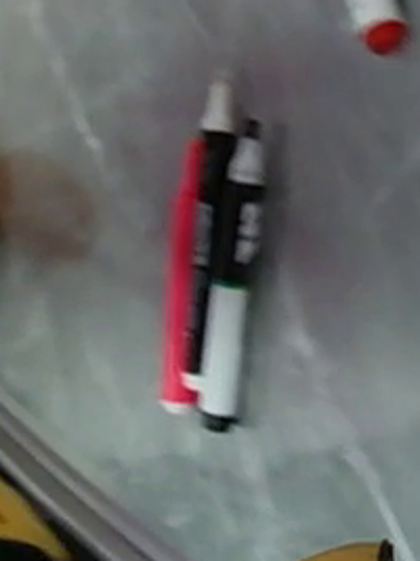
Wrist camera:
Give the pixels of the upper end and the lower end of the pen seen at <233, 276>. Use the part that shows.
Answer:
<256, 120> and <215, 431>
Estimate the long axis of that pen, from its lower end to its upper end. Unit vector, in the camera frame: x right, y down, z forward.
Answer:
[0.14, -0.98, -0.13]
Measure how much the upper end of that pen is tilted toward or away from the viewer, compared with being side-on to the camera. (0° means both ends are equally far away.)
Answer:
7 deg toward the viewer
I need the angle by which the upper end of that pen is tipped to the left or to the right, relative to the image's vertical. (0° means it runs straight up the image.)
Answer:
7 deg to the right
